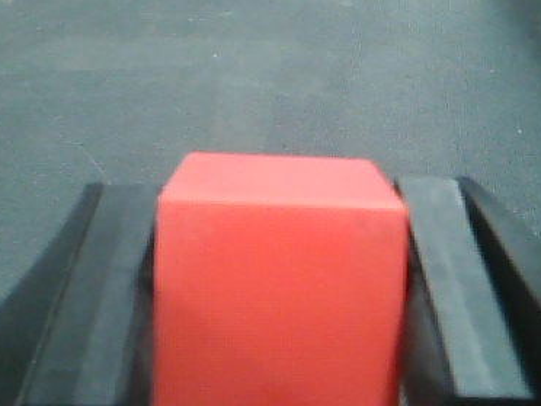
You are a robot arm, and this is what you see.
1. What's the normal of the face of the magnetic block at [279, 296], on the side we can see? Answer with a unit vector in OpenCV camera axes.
x=0.00, y=0.35, z=-0.94
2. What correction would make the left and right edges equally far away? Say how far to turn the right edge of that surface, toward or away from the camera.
Turn it toward the camera by 1°.
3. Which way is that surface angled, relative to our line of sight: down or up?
Down.
